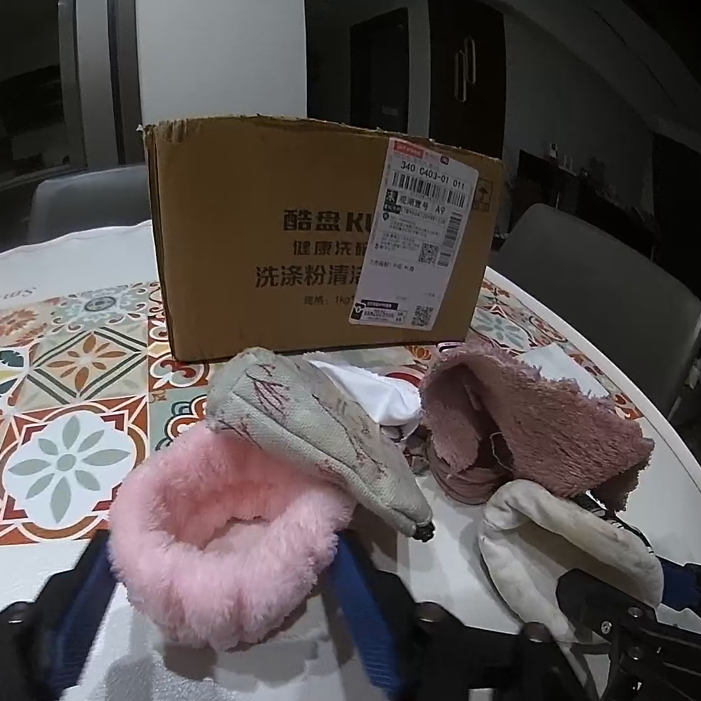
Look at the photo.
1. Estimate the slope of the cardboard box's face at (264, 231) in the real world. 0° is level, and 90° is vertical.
89°.
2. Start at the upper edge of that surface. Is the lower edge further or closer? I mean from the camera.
Further.
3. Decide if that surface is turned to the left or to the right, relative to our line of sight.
To the right.
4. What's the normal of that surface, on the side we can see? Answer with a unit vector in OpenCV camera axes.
(0.40, 0.53, -0.75)
